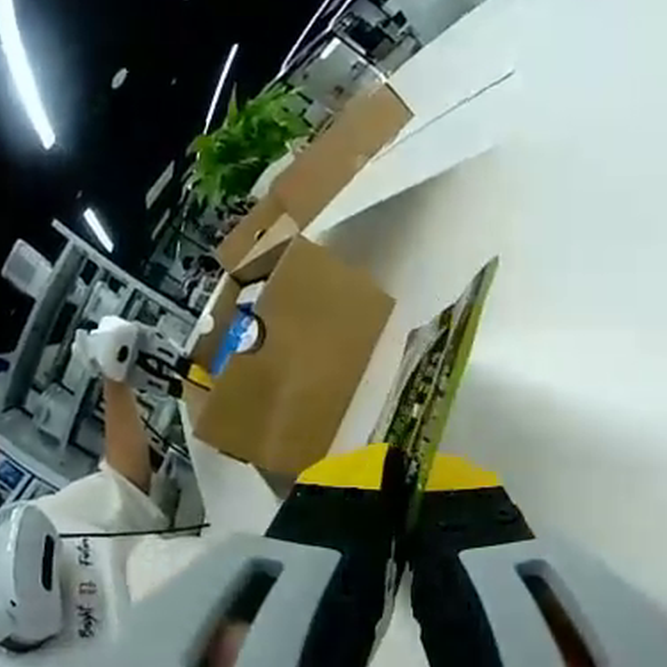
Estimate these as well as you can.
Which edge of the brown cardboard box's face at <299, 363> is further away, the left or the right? The right edge.
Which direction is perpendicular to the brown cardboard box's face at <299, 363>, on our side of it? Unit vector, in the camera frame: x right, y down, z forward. [0.44, 0.04, -0.90]
